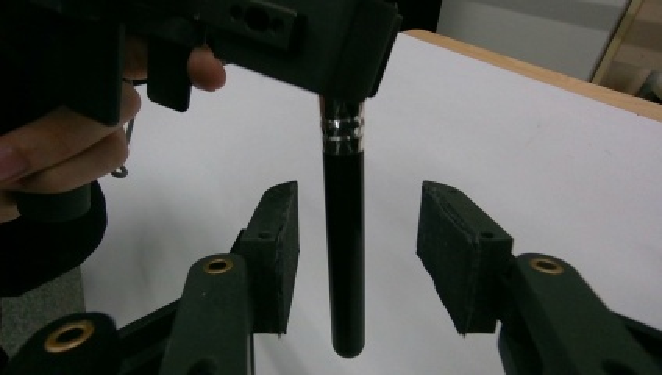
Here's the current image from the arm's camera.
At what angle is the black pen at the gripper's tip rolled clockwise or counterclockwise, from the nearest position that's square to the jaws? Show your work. Ends: lower (349,357); upper (342,97)
Axis, upper to lower (right, down, forward): (0.04, 0.92, 0.39)
Fingers: (-0.01, -0.31, 0.95)
Result: Counterclockwise by 3°.
